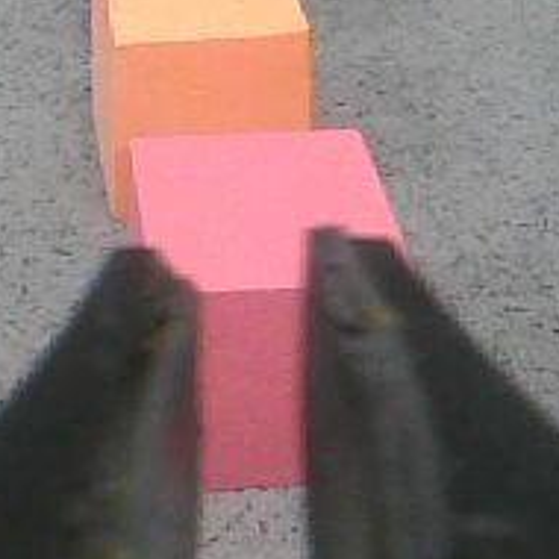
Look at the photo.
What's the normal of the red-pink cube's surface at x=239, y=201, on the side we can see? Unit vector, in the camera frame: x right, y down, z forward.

(0.06, -0.77, -0.63)

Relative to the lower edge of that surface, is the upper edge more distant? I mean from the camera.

Yes.

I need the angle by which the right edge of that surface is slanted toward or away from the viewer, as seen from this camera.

Away from the viewer by 5 degrees.

